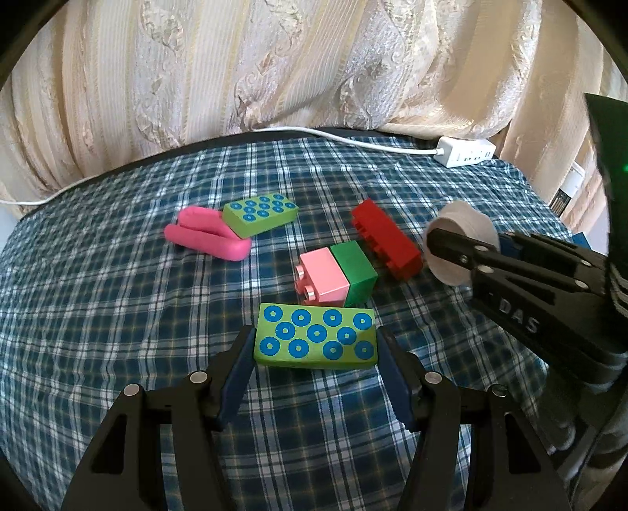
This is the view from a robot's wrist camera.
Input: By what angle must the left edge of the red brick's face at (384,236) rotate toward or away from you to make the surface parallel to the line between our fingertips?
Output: turn it 20° toward me
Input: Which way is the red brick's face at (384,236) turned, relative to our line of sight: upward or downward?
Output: upward
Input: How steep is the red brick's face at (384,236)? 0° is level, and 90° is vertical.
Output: 24°
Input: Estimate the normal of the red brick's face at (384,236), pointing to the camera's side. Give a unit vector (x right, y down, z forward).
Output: (-0.33, -0.48, -0.81)
